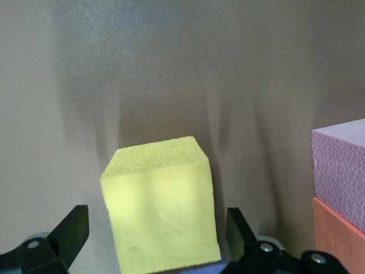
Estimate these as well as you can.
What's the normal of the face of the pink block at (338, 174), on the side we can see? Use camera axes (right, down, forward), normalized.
(-0.98, 0.17, -0.02)

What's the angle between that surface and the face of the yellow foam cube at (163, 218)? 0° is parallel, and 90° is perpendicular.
87°.

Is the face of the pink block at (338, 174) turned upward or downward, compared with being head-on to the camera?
Down.

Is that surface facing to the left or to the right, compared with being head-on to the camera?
Left.

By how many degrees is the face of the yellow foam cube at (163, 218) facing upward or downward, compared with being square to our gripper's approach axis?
Down by 6°.

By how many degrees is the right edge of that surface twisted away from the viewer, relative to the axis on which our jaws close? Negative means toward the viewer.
4

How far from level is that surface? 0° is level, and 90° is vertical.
1°.

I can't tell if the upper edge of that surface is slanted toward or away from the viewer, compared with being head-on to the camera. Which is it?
Toward.

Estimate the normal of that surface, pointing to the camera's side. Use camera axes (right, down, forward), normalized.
(0.11, 0.22, -0.97)

